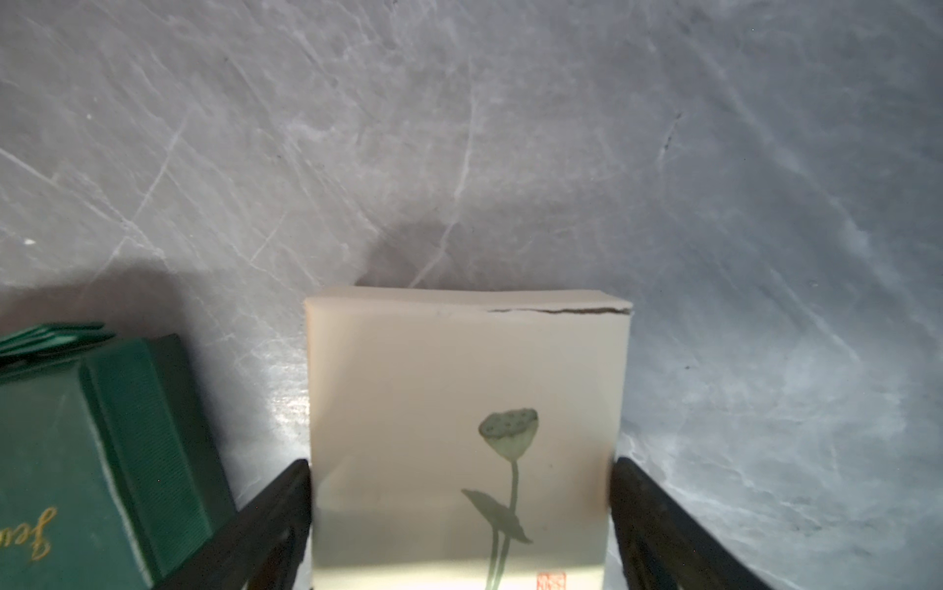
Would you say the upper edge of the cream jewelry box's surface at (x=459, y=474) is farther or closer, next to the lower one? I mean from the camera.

Closer.

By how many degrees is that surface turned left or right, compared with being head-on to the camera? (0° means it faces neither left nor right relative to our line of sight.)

2° right.

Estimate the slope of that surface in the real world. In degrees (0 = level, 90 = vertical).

1°.

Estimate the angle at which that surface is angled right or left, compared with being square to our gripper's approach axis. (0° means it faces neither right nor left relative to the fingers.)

3° right.

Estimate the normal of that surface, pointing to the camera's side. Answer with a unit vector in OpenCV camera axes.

(0.07, 0.16, -0.98)

